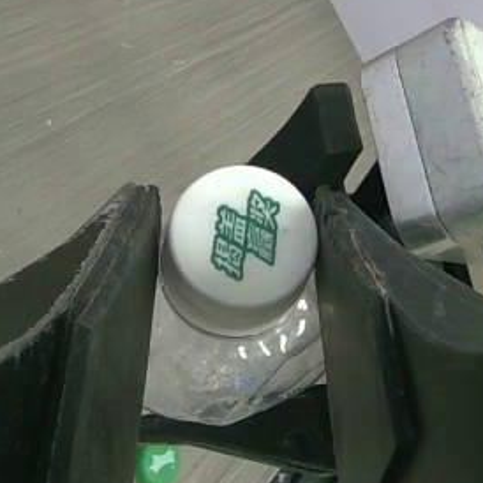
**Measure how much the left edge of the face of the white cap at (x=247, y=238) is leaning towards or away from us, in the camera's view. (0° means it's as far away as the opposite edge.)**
5° towards

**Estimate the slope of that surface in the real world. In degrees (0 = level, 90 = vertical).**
37°

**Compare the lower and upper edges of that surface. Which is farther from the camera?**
upper

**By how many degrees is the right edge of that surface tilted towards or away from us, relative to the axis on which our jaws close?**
4° away

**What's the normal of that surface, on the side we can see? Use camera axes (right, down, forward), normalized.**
(0.08, -0.23, -0.97)

